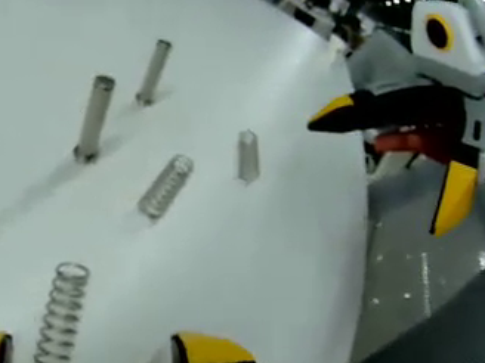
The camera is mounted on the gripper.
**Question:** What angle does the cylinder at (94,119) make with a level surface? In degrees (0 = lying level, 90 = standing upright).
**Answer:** 89°

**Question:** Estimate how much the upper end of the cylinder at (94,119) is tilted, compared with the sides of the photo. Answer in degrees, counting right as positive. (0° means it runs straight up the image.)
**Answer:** 14

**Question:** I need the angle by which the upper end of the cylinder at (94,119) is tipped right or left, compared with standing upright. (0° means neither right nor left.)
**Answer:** Left by 1°

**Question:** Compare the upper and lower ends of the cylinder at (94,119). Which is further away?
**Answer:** The lower end

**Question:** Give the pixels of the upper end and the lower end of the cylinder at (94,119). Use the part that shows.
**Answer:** (105,75) and (84,162)

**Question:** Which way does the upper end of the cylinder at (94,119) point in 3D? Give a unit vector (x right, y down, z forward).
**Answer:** x=0.51, y=-0.64, z=-0.57

